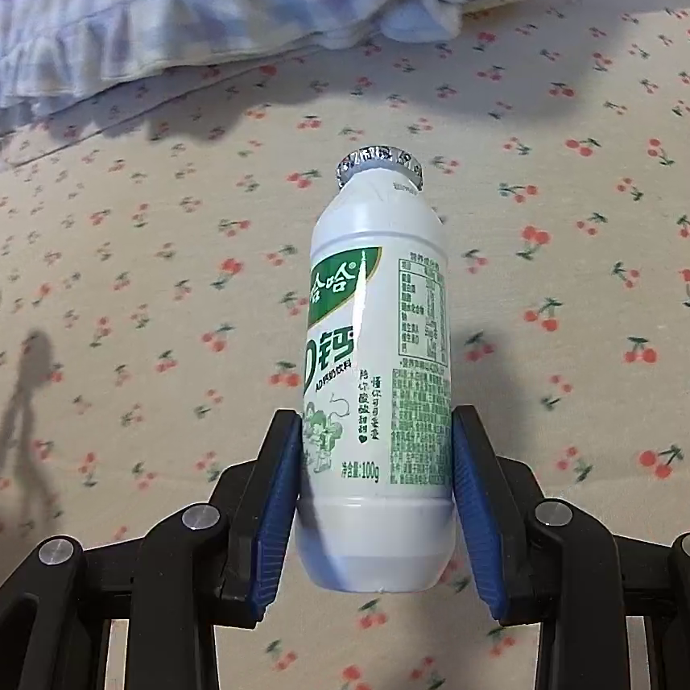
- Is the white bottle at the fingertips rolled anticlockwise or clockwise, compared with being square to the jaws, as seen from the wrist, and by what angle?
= 0°
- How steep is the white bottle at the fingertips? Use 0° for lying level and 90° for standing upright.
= 4°
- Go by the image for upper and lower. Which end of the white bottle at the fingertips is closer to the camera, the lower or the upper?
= the lower end
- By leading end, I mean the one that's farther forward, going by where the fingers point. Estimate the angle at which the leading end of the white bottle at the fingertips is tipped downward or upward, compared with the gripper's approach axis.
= upward by 52°
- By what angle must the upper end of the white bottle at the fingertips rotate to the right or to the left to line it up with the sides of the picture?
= 0°
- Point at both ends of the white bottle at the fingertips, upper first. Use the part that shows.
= column 376, row 146 and column 375, row 592
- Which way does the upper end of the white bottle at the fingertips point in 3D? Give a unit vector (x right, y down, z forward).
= (0.02, -0.95, 0.30)
